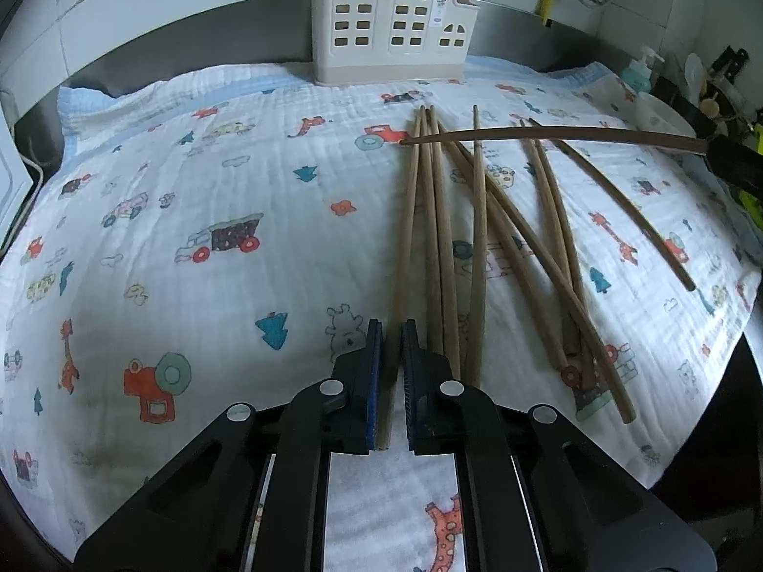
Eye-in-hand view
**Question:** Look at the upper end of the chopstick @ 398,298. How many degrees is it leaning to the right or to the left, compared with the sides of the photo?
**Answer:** 7° to the right

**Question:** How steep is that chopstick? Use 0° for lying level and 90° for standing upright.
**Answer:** 1°

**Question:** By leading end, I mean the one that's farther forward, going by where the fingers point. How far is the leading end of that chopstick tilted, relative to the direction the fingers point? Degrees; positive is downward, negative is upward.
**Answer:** -37

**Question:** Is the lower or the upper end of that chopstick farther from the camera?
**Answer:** the upper end

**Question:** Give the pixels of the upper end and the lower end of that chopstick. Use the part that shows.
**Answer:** 415,144 and 380,449

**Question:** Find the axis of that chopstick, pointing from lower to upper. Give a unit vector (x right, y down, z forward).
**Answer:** (0.13, -0.85, 0.51)

